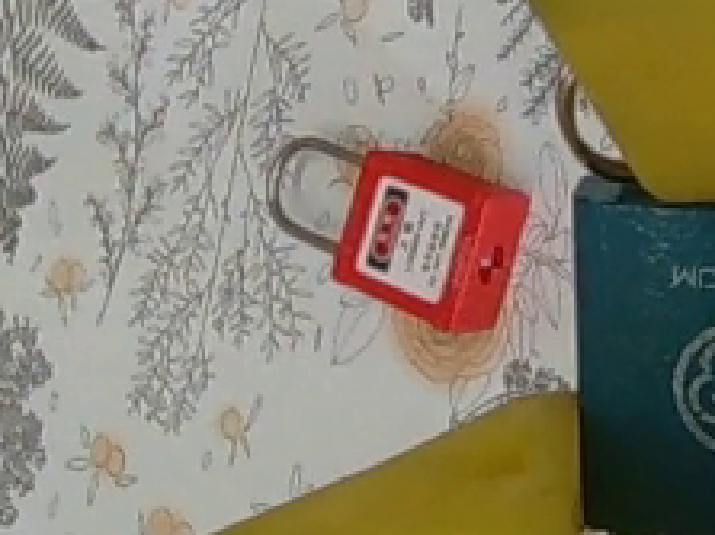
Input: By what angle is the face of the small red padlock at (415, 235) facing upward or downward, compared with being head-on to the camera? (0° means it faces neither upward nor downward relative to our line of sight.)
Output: upward by 2°
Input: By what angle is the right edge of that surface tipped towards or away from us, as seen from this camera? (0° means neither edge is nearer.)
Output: towards us by 39°
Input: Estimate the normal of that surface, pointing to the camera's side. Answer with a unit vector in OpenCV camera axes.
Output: (-0.66, -0.01, -0.75)
